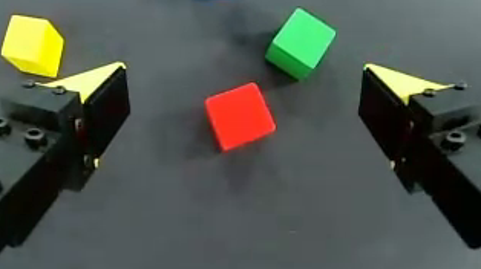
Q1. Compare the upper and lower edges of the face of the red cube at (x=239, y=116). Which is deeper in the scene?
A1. The upper edge.

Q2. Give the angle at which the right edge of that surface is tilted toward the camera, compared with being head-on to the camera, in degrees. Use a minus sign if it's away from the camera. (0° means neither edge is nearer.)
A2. -5

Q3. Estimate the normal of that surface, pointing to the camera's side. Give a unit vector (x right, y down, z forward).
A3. x=0.08, y=-0.10, z=-0.99

